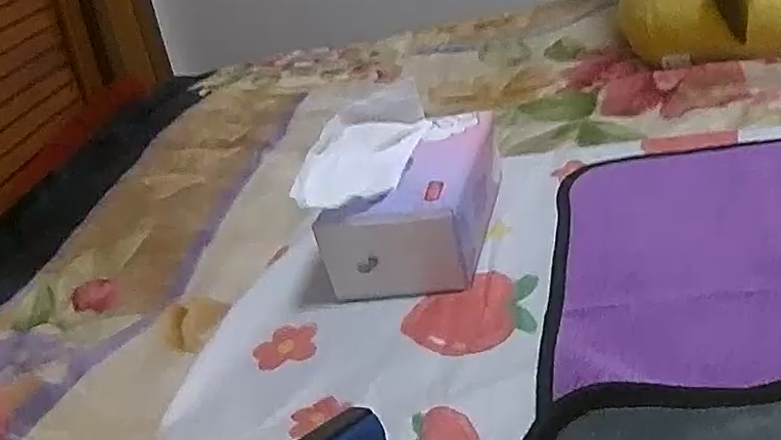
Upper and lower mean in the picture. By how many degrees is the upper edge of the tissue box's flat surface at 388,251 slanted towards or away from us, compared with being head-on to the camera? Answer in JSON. {"direction": "towards", "degrees": 30}
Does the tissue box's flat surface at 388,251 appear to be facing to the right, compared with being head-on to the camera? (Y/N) N
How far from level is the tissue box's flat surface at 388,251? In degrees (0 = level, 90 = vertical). 87°
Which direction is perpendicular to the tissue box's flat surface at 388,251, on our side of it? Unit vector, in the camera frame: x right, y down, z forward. [-0.26, 0.45, -0.85]
